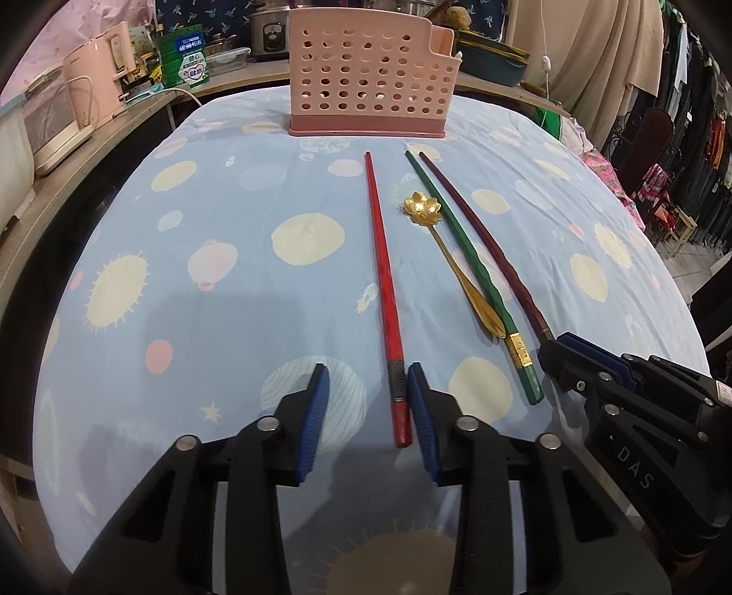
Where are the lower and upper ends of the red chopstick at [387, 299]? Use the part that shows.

[404, 447] and [367, 152]

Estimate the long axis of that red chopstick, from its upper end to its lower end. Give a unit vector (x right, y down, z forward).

[0.06, 0.83, -0.56]

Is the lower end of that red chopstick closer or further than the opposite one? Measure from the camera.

closer

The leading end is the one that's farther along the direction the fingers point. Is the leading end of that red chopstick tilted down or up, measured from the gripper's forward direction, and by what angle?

41 degrees up

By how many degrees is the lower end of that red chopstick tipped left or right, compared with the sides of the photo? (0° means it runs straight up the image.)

7 degrees right

